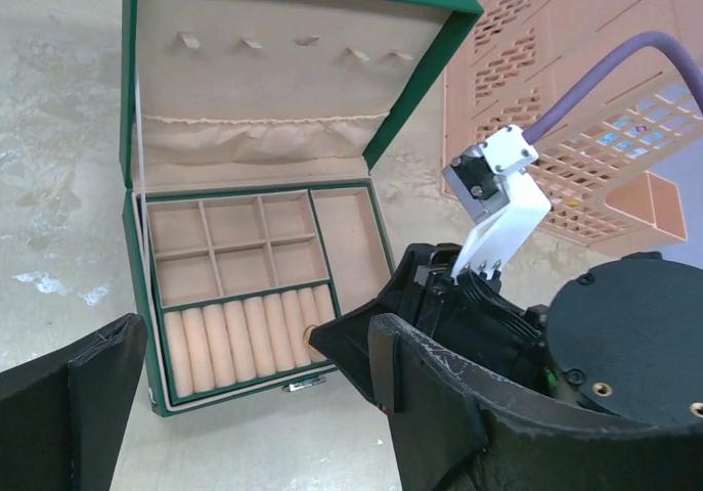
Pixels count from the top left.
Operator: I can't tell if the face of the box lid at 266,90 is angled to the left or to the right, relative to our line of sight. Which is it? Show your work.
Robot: Normal (right, down, forward): x=0.40, y=0.83, z=-0.39
Result: right
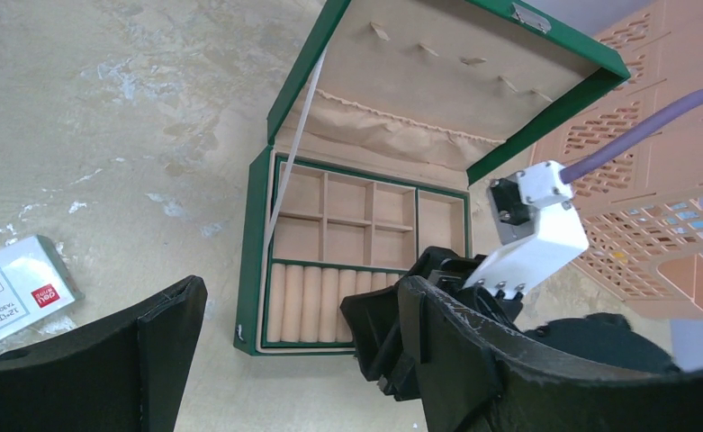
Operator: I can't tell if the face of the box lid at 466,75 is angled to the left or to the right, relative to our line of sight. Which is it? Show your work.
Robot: Normal (right, down, forward): x=0.11, y=0.90, z=-0.43
Result: right
